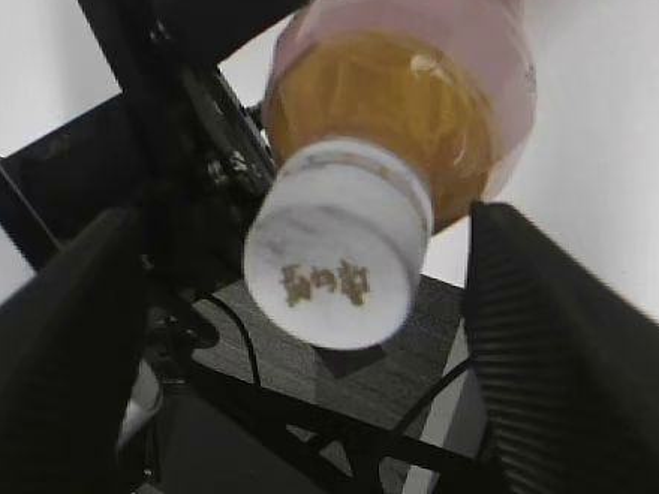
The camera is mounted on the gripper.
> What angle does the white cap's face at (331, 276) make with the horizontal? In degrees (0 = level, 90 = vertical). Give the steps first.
Normal (right, down, forward): x=-0.27, y=0.45, z=-0.86
Up: x=-0.55, y=0.49, z=-0.68
Result: 20°
